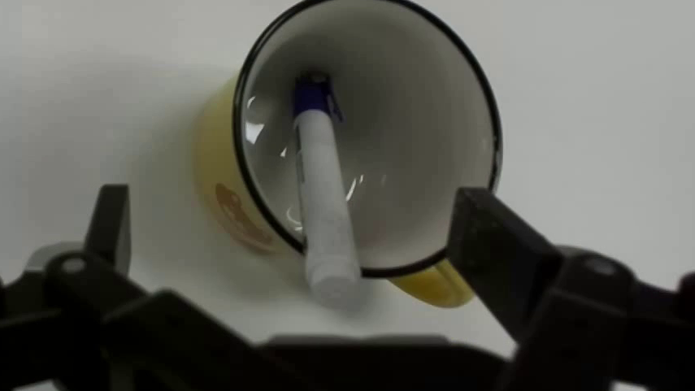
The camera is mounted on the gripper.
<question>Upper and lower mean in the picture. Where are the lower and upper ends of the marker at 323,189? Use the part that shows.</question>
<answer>336,307 and 311,76</answer>
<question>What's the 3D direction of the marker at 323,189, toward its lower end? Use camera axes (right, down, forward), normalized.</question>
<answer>x=0.09, y=0.61, z=-0.79</answer>
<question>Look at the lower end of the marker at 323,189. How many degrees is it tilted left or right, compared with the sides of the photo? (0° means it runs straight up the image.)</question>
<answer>6 deg right</answer>
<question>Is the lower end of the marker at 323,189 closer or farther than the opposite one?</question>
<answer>Closer</answer>
